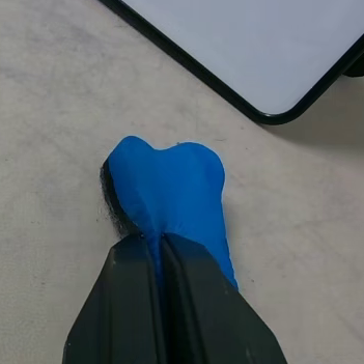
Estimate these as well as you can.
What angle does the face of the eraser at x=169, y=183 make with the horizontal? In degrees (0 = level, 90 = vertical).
9 degrees
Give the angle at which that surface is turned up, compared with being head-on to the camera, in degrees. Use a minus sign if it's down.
45
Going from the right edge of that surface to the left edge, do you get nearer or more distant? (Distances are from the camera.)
nearer
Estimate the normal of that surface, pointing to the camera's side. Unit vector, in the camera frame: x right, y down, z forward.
[0.33, -0.67, -0.66]
